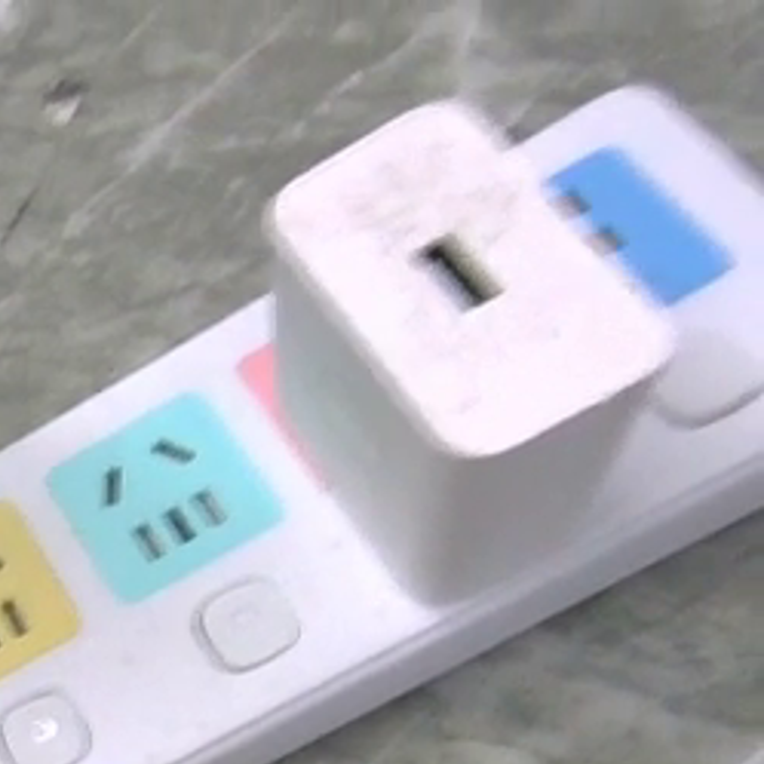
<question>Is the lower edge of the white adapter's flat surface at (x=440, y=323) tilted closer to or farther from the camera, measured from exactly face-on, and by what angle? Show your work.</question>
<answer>Normal (right, down, forward): x=0.02, y=-0.50, z=-0.86
Result: closer by 33°</answer>
